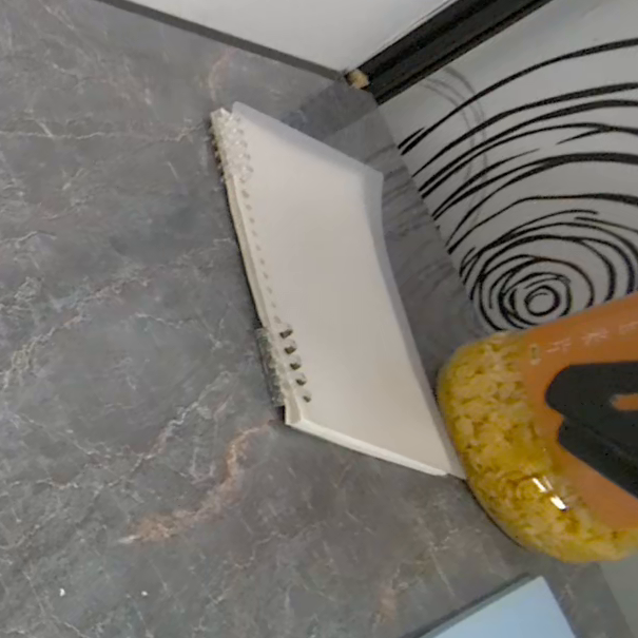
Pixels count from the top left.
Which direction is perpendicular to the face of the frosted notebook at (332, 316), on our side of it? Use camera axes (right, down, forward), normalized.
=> x=0.83, y=-0.37, z=-0.41
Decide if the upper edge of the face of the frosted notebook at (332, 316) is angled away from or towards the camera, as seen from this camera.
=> Away.
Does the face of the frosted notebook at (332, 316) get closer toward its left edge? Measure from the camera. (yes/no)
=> Yes.
